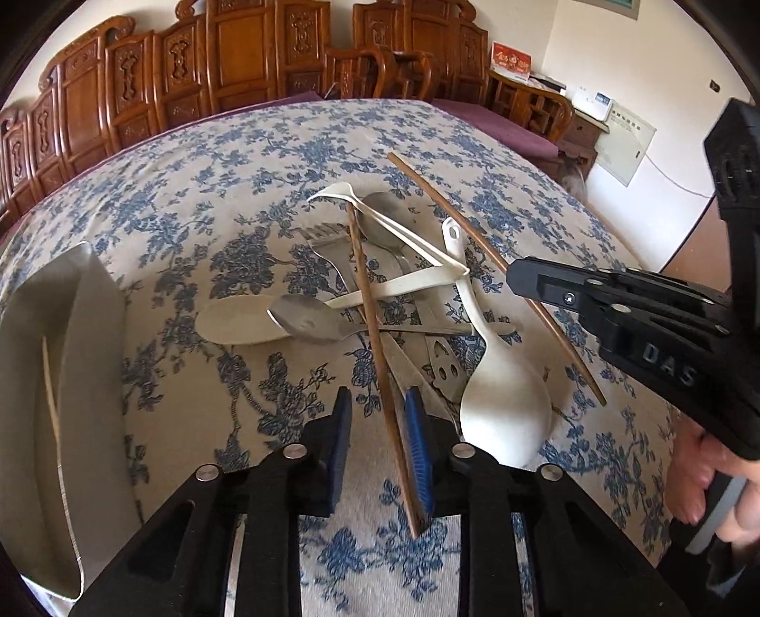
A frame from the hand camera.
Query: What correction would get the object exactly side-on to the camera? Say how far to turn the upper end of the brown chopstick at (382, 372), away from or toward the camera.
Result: Turn it 29° toward the camera
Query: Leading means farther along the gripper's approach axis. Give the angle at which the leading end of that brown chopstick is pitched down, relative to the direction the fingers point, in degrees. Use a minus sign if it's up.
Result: -44
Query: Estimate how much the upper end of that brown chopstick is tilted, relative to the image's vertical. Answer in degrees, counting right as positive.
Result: -11
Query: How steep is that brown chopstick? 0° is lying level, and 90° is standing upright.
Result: 3°
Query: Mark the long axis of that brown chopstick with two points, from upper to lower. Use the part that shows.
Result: (349, 203) and (416, 538)
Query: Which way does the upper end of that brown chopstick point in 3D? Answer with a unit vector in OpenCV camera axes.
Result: x=-0.18, y=-0.83, z=0.53
